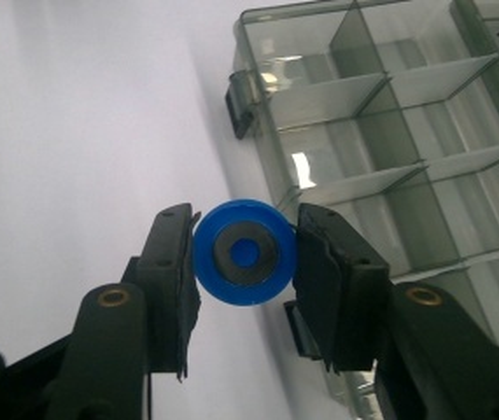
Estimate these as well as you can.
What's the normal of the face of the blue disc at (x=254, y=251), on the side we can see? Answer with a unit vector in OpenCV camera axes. [0.08, -0.02, -1.00]
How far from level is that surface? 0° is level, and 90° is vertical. 15°
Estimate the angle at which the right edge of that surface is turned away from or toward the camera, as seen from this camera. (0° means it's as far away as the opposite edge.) away by 5°
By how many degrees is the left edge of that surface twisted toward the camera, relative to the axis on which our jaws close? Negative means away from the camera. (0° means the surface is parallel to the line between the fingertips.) -2
